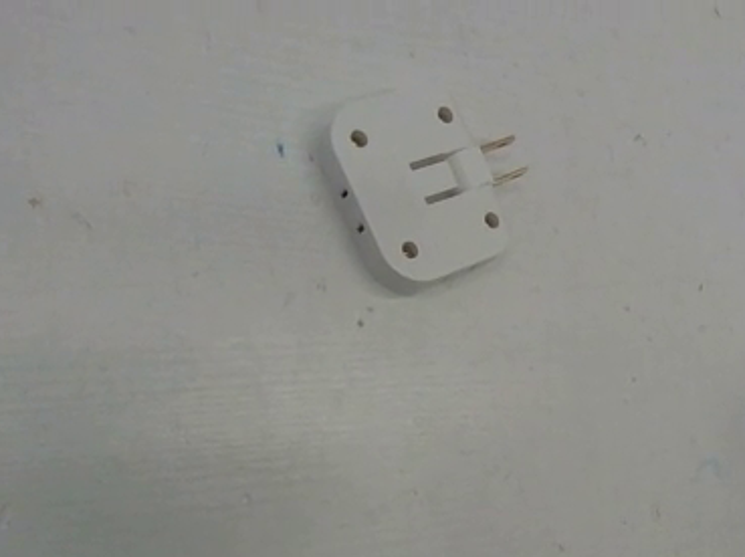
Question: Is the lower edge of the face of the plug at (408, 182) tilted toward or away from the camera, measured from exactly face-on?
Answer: toward

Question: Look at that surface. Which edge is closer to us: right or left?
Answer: left

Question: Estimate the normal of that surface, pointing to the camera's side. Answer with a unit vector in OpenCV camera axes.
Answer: [0.34, -0.29, -0.90]

